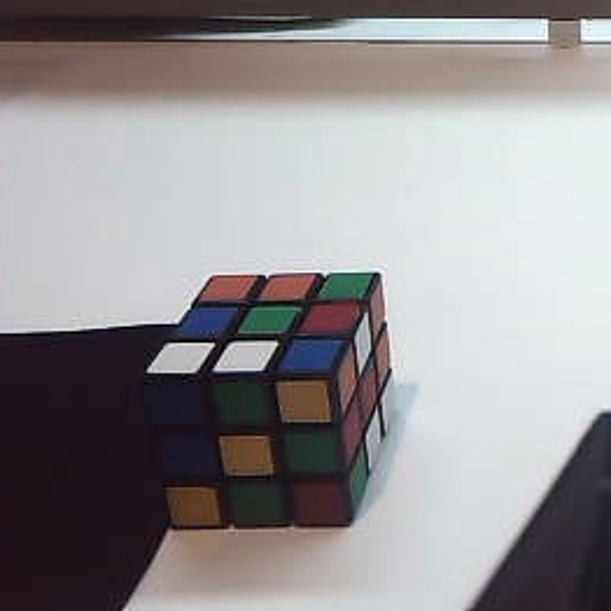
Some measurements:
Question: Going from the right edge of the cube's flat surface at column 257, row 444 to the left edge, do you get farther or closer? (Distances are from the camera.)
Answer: farther

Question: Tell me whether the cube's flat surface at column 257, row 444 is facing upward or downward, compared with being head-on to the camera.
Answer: down

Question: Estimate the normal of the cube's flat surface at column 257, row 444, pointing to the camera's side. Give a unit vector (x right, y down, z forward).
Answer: [-0.27, 0.53, -0.81]

